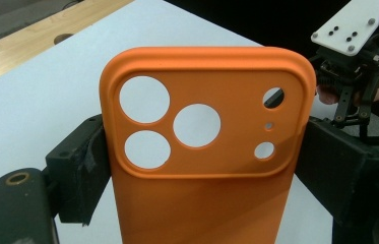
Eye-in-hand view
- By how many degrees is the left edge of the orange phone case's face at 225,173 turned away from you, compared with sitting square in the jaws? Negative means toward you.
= 0
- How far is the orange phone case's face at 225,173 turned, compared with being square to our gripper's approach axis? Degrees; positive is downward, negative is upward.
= 5
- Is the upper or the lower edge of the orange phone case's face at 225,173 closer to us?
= The upper edge
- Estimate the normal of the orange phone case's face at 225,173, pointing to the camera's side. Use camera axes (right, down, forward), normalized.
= (0.05, 0.38, -0.92)
